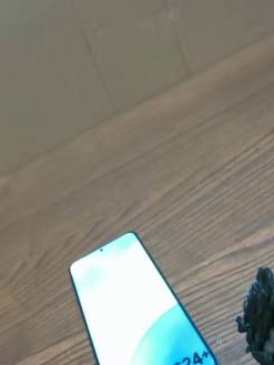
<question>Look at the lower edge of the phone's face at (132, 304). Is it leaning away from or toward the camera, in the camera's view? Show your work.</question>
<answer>Normal (right, down, forward): (-0.34, -0.77, -0.54)
Result: toward</answer>
